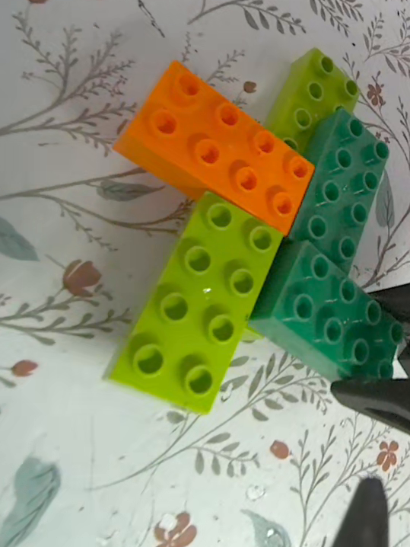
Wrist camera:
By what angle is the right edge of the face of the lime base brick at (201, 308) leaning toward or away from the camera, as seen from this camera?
Away from the camera by 12°.
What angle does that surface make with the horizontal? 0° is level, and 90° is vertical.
10°.
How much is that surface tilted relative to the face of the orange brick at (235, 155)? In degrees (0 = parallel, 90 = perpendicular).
6°.
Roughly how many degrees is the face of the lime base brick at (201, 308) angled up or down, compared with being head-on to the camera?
Up by 6°.
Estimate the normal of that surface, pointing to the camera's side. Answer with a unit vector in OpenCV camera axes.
(0.21, -0.16, -0.96)
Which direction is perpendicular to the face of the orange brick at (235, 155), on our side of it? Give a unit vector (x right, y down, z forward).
(0.30, -0.09, -0.95)
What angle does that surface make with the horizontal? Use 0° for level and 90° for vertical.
5°.
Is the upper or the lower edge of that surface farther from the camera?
The upper edge.
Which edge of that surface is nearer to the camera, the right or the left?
The left edge.
